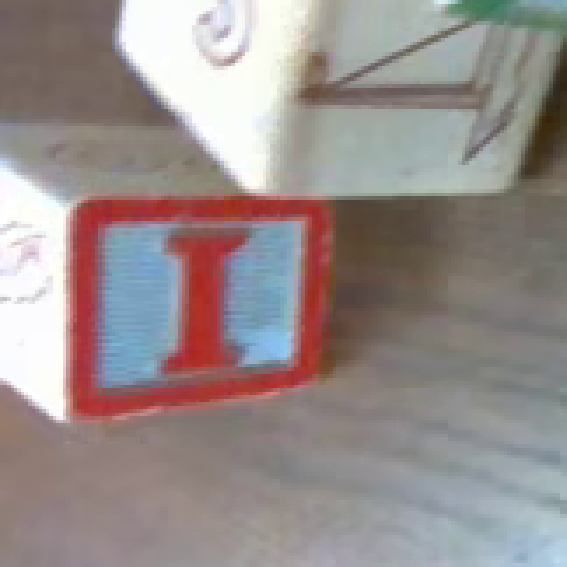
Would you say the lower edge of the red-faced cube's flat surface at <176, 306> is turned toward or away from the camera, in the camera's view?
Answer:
Away.
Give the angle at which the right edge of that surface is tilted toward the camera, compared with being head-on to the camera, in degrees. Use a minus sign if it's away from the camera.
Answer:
-21
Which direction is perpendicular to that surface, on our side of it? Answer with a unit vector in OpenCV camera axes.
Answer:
(0.37, 0.38, -0.84)
